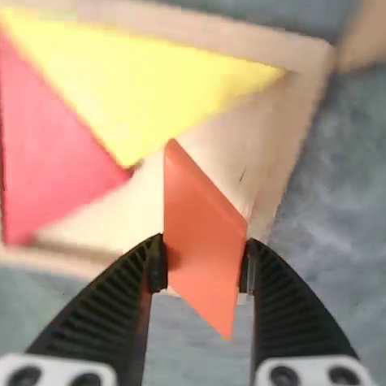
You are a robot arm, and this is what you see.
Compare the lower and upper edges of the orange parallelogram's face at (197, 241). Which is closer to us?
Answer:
Upper.
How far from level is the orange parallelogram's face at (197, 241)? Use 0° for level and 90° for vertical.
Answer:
15 degrees.
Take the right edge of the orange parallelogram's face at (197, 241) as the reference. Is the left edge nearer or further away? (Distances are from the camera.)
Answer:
Further away.
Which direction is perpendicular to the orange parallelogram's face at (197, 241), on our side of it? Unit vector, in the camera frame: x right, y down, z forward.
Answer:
[-0.31, 0.51, -0.80]
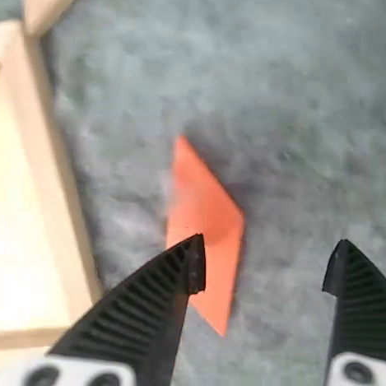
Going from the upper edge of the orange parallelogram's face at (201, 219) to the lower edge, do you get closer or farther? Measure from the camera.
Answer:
Farther.
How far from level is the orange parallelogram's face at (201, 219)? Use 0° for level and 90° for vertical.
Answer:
5 degrees.
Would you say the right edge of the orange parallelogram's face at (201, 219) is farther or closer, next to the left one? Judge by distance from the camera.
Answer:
Closer.
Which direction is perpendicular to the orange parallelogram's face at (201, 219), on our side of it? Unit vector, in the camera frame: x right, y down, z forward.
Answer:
[-0.19, 0.30, -0.93]
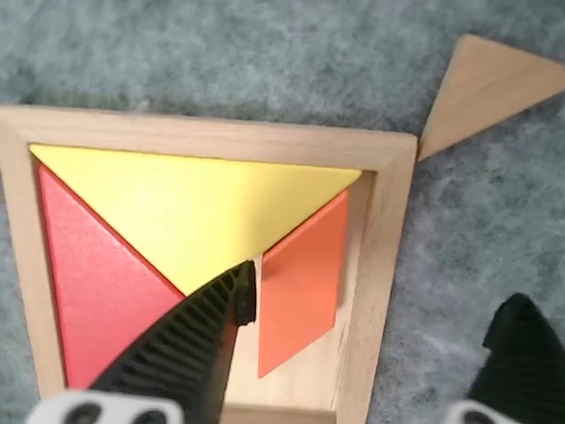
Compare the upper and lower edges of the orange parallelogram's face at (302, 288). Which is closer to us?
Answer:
Upper.
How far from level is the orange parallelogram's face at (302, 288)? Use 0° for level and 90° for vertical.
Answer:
2 degrees.
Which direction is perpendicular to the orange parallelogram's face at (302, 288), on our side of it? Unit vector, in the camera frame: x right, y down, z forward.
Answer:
[-0.03, 0.38, -0.92]
